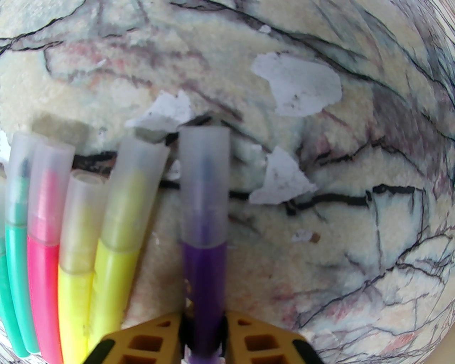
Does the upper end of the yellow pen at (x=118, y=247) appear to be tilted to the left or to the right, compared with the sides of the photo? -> Right.
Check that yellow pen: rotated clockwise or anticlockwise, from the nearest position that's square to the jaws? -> Clockwise.
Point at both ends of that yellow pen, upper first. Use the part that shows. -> (x=147, y=138) and (x=102, y=353)
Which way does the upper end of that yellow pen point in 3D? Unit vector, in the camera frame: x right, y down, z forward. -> [0.31, -0.95, -0.05]
